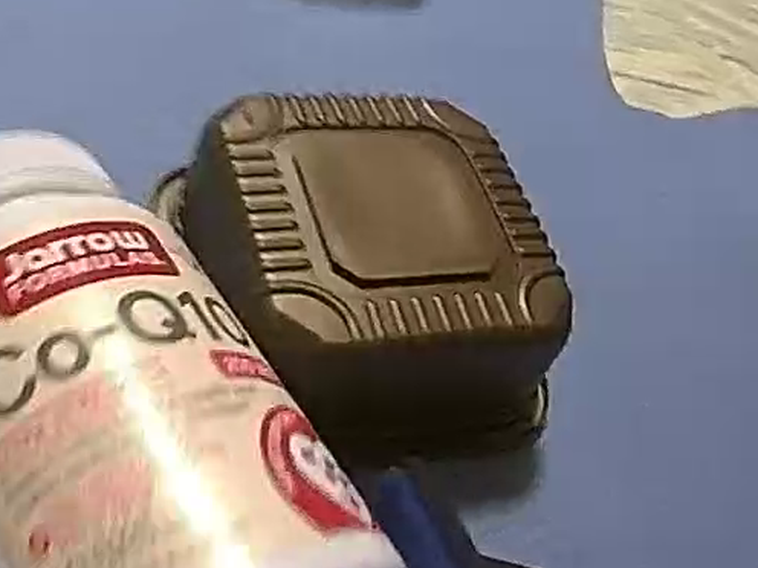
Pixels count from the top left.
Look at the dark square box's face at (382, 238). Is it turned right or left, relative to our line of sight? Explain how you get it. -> Normal (right, down, forward): (0.32, -0.57, -0.76)
Result: Right
